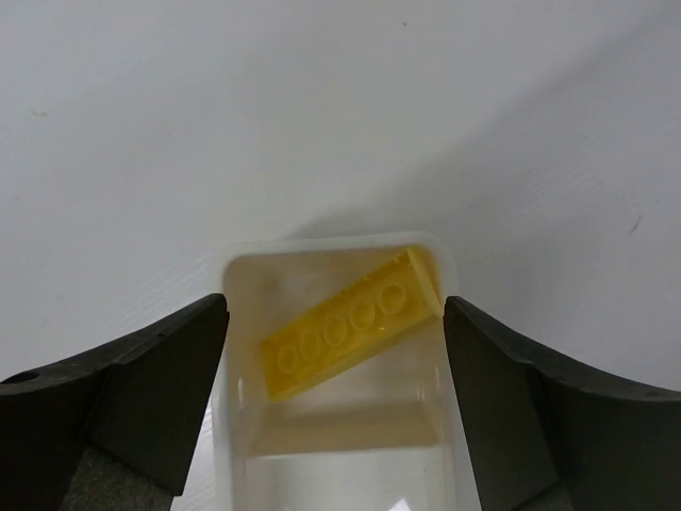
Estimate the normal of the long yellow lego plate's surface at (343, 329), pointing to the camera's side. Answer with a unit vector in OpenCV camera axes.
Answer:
(-0.56, 0.02, -0.83)
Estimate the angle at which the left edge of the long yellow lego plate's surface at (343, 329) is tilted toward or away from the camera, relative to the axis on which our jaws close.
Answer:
32 degrees away from the camera
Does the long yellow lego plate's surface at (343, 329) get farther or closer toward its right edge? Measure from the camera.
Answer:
Closer
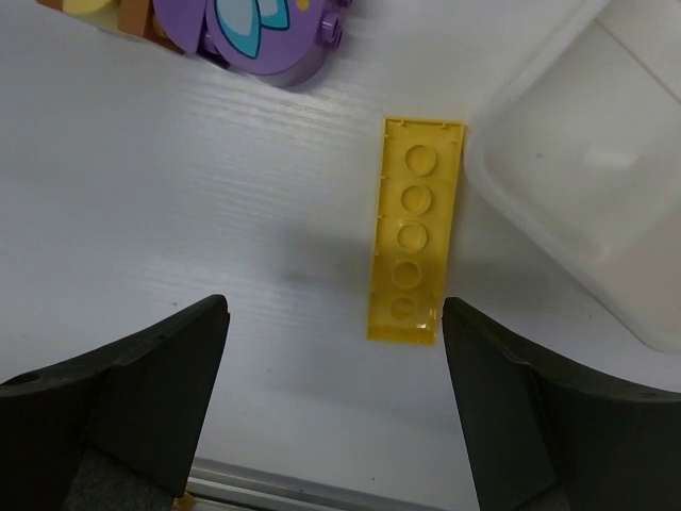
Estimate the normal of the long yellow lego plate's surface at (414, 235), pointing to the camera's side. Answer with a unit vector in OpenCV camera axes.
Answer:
(-0.12, 0.22, -0.97)
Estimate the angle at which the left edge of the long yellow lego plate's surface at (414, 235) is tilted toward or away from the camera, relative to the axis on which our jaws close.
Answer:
5 degrees away from the camera
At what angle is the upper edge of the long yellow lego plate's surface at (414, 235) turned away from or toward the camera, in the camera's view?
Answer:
10 degrees toward the camera
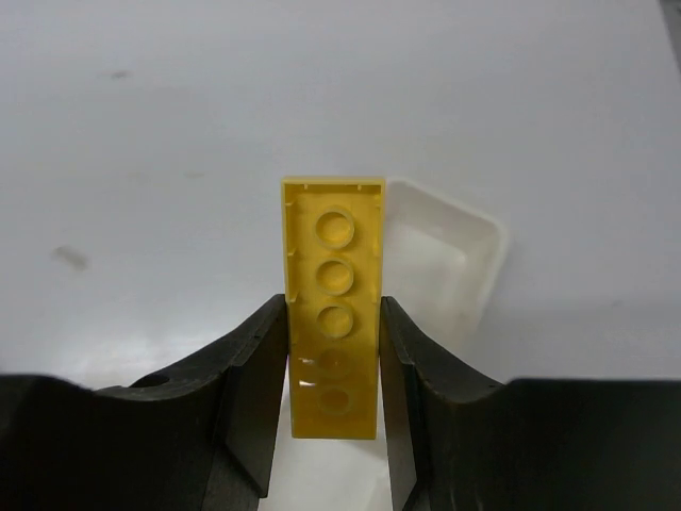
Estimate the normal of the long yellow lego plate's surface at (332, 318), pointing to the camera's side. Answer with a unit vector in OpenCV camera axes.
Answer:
(0.02, 0.27, -0.96)
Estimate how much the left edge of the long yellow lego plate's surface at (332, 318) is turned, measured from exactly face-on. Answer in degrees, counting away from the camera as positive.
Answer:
0
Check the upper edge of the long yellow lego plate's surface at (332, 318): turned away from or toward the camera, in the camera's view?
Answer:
Toward the camera
